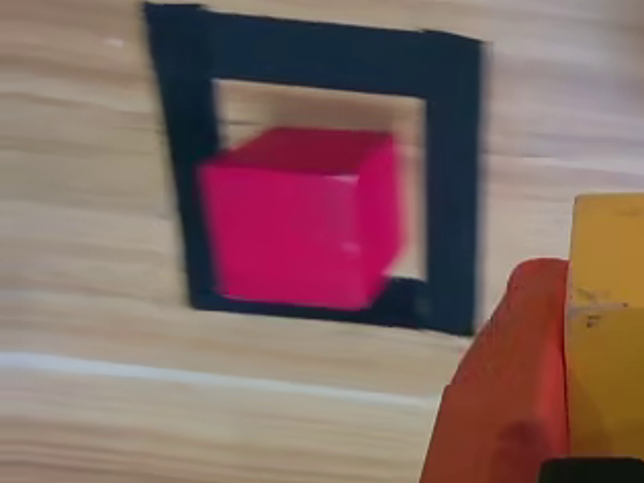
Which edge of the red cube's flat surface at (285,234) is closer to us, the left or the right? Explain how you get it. Normal (right, down, forward): (-0.36, 0.42, -0.83)
Result: right
